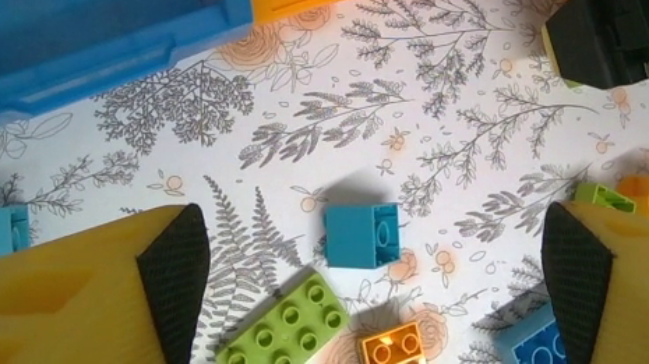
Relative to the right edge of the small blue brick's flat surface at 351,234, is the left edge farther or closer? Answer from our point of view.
farther
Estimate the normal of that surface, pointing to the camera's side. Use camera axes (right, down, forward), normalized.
(-0.56, 0.01, -0.83)
